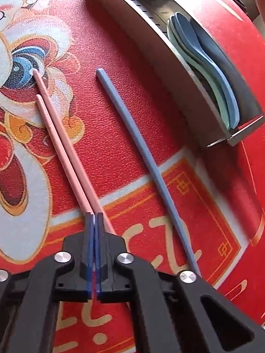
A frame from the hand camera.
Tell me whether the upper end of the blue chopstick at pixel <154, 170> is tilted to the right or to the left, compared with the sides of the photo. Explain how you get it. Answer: Ends: upper <98, 68>; lower <198, 276>
Result: To the left.
